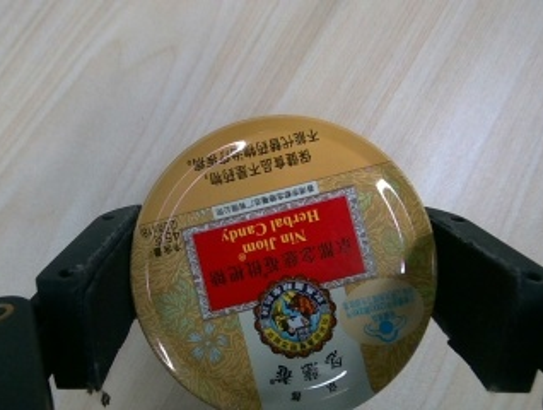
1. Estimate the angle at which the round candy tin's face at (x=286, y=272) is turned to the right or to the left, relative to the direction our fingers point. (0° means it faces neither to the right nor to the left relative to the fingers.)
0 degrees
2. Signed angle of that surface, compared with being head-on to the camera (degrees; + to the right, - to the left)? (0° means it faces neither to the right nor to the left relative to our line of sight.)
6
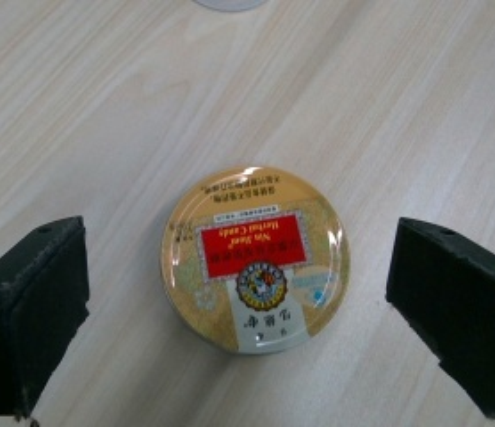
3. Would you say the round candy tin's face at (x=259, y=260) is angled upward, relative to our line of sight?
yes
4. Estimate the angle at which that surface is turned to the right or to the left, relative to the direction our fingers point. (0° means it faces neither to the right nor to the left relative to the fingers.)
1 degree right
